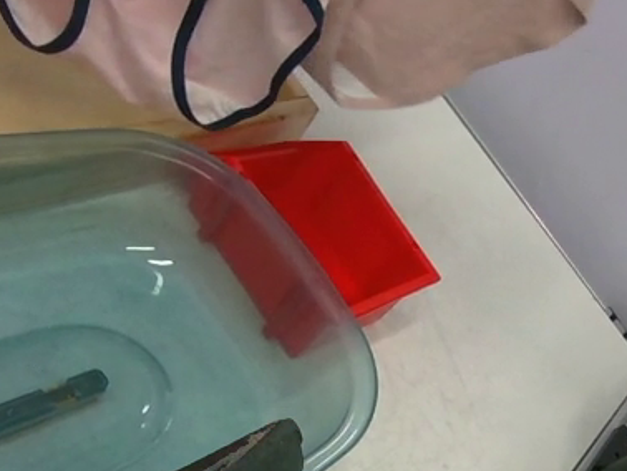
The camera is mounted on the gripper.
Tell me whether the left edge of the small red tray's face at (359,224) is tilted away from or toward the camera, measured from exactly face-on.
Away from the camera.

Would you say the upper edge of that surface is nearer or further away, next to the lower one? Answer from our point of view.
Nearer.

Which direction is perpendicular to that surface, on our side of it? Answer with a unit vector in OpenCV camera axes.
(-0.69, 0.19, -0.69)

